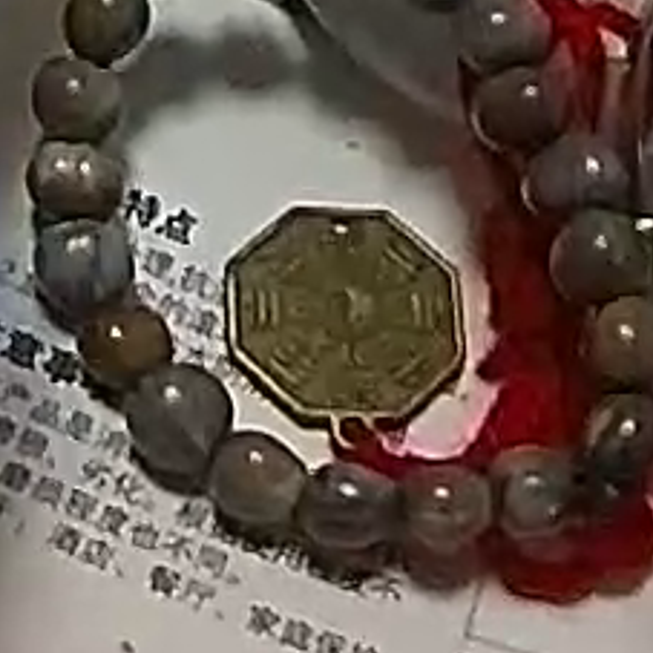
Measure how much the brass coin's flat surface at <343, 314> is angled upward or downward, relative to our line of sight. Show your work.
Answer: Normal (right, down, forward): x=0.13, y=-0.35, z=-0.93
Result: 21° up
